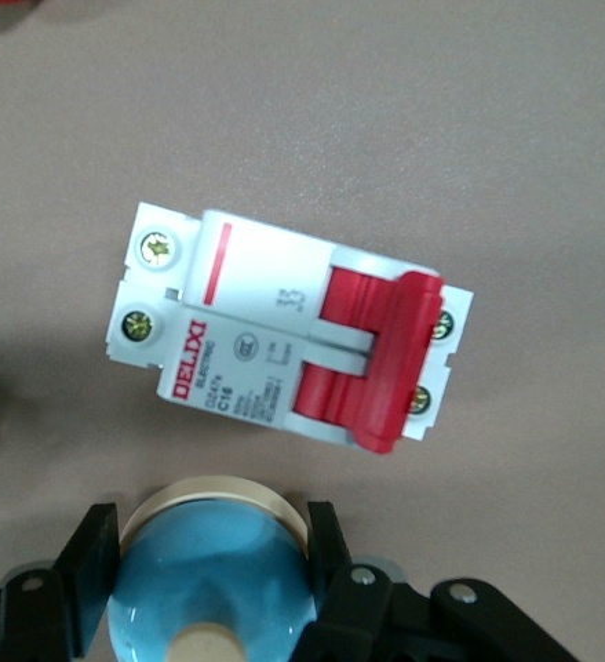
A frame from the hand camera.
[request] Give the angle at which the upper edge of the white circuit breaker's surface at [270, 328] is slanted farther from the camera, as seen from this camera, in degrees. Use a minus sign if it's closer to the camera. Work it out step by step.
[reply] Normal (right, down, forward): (0.02, 0.13, -0.99)
Result: -7
